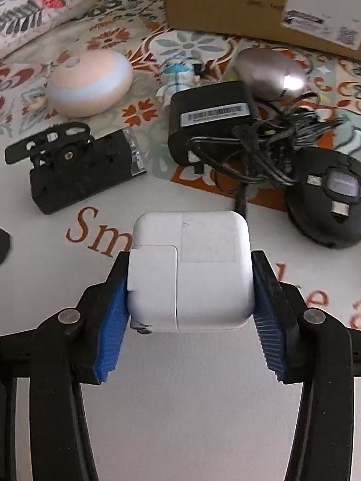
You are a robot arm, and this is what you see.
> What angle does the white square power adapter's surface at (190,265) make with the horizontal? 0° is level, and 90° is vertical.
3 degrees
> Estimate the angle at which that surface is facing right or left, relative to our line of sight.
Left by 1 degree
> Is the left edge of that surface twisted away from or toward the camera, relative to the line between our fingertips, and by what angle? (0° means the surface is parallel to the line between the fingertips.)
Away from the camera by 2 degrees
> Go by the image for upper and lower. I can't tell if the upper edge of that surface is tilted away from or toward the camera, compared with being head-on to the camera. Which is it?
Away from the camera
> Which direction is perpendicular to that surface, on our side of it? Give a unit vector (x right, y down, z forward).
(-0.05, -0.41, -0.91)
